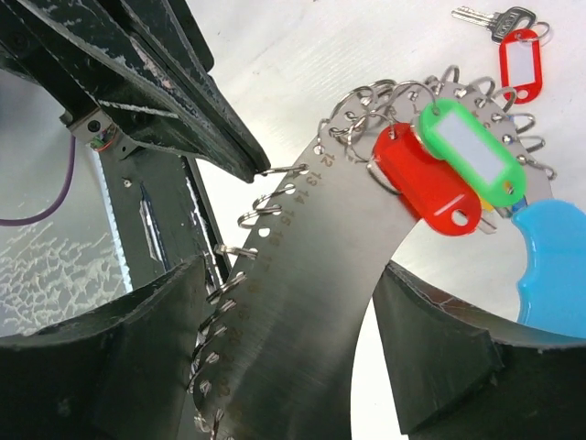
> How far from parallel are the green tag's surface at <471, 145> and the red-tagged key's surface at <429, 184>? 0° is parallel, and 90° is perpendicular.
7°
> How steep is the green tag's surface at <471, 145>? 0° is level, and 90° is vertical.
27°
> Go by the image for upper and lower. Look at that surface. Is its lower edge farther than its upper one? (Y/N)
N
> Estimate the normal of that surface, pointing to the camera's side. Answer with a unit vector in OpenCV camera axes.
(-0.02, -0.21, -0.98)
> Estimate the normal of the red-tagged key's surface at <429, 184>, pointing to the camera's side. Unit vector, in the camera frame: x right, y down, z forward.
(-0.13, -0.15, -0.98)
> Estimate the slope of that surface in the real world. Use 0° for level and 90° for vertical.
21°
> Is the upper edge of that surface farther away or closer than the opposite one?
farther away
